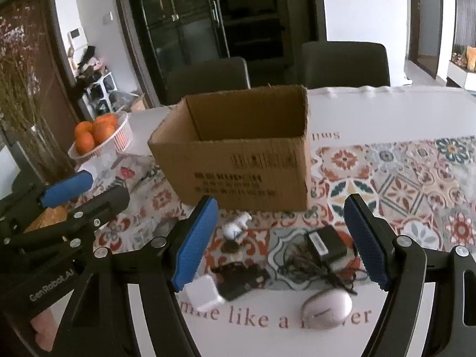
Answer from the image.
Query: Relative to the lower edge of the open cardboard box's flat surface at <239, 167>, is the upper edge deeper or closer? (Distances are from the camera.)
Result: closer
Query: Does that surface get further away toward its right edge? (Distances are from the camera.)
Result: nope
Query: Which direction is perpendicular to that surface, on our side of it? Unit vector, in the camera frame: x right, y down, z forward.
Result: x=-0.24, y=0.74, z=-0.62
